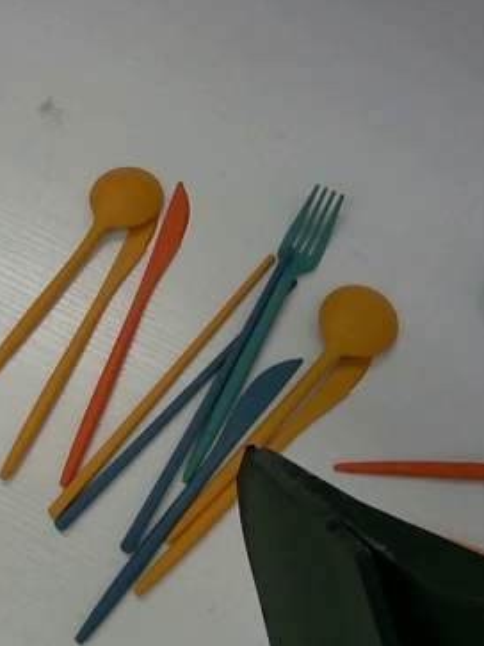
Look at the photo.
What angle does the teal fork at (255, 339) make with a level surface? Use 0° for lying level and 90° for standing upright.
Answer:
0°
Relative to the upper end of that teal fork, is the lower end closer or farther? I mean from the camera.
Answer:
Closer
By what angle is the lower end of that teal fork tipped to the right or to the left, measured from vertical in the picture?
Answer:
26° left
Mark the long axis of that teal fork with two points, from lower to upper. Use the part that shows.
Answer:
(185, 480) and (330, 189)
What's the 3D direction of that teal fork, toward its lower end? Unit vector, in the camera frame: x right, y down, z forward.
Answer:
x=-0.41, y=0.85, z=-0.33
